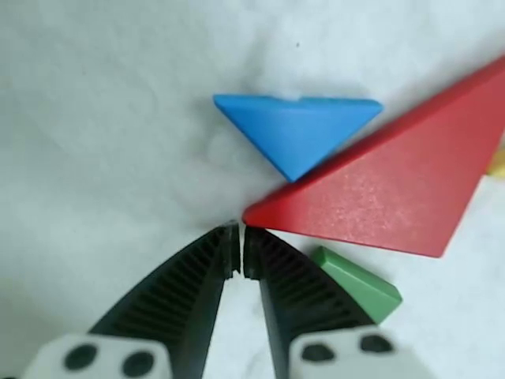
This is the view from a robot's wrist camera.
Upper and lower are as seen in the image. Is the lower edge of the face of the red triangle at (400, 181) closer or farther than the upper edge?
farther
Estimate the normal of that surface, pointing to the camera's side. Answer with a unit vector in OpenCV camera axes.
x=0.00, y=0.39, z=-0.92
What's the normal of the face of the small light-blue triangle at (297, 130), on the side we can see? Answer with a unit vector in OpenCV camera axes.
x=0.12, y=0.44, z=-0.89
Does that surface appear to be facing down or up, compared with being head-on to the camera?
down
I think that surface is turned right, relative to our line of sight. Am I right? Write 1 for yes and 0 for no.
1
